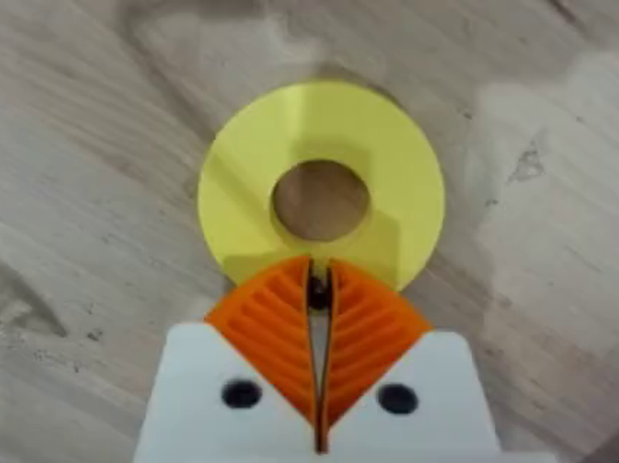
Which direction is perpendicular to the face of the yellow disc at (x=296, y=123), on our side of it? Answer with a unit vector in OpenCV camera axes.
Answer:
(0.00, 0.33, -0.94)
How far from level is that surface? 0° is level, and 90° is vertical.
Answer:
1 degree.
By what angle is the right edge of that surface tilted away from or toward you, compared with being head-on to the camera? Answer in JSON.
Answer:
{"direction": "toward", "degrees": 1}
